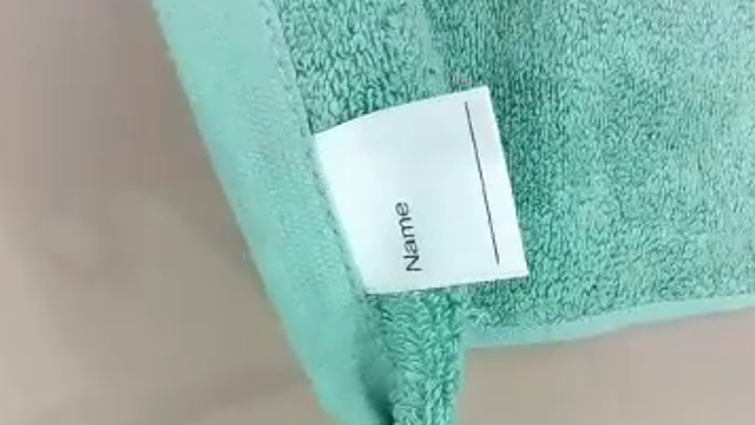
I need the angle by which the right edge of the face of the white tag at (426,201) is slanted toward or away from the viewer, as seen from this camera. Toward the viewer by 6 degrees
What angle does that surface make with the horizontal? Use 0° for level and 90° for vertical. 21 degrees
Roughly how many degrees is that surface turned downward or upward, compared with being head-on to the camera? Downward by 5 degrees
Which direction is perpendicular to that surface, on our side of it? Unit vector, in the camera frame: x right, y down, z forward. [-0.16, 0.10, -0.98]
